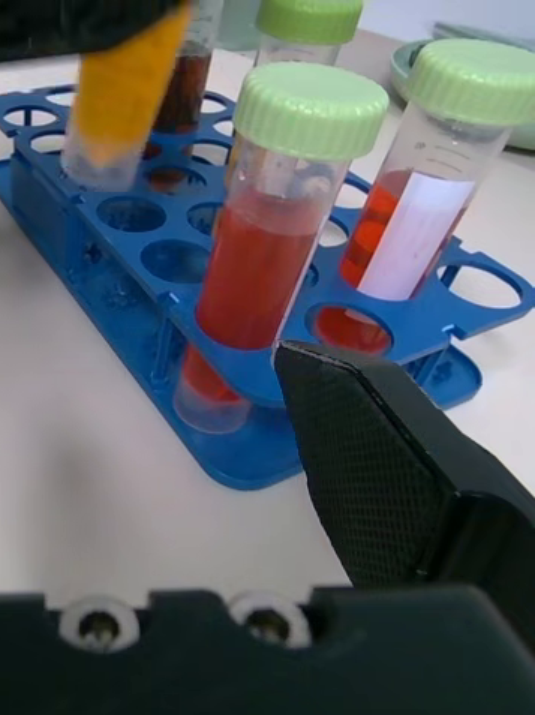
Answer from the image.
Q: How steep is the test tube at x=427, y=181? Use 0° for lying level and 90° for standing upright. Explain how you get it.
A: Ends: upper x=497, y=42; lower x=370, y=296
Axis, lower to upper (right, down, forward): (0.23, -0.68, -0.70)
Up: (0.27, -0.71, -0.65)
Result: 86°
